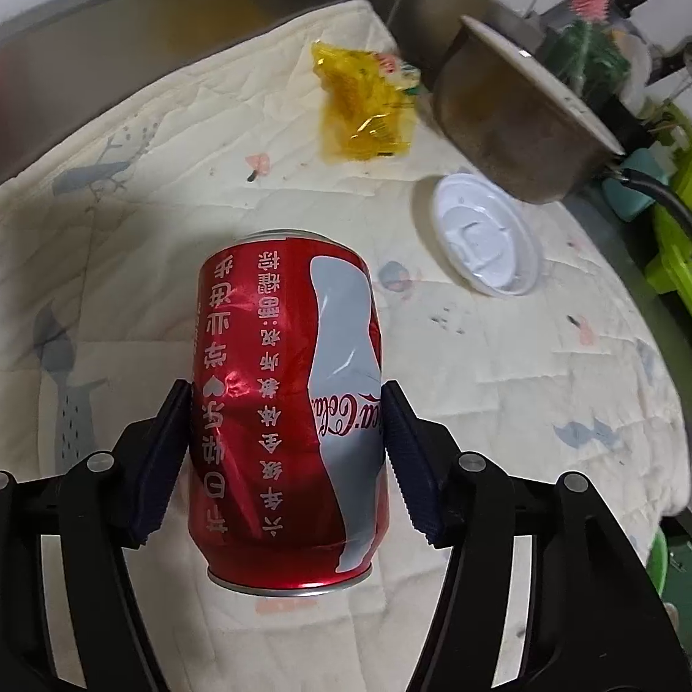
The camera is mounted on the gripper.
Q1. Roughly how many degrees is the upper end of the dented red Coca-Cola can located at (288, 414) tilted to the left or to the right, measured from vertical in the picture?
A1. 0 degrees.

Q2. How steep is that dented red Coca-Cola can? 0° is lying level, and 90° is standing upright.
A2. 6 degrees.

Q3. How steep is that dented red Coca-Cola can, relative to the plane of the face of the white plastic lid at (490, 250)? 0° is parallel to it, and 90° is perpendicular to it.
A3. 5 degrees.

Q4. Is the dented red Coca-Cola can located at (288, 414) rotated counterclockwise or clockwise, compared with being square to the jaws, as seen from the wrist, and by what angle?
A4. 0 degrees.

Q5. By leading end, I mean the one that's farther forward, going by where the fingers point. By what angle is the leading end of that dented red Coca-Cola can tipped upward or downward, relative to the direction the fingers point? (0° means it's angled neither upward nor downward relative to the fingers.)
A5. Up by 53 degrees.

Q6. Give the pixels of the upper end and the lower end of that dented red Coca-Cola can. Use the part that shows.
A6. (288, 229) and (288, 596)

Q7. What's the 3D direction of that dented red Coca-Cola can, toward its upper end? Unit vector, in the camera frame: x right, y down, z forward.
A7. (-0.04, -0.97, 0.22)

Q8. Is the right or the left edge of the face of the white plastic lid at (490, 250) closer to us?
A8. Left.

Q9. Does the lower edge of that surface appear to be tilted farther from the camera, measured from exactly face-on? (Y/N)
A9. N

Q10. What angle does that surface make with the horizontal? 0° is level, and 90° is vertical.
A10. 0 degrees.

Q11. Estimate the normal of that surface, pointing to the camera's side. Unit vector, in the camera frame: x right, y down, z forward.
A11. (0.34, -0.31, -0.89)

